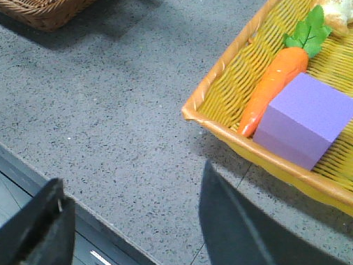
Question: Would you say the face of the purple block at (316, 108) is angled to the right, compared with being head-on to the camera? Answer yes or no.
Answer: yes

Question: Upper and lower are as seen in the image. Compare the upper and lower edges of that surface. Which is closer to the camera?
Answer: the lower edge

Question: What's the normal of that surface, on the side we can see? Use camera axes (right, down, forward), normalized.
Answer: [0.09, -0.58, -0.81]

